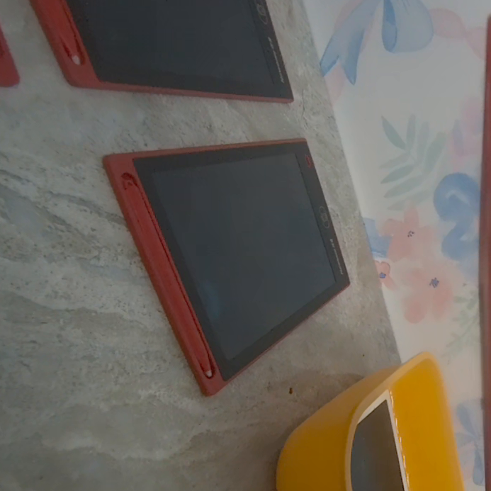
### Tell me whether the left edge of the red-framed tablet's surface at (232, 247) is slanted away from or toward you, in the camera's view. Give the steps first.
Normal (right, down, forward): [0.79, -0.19, -0.58]
Result: Toward.

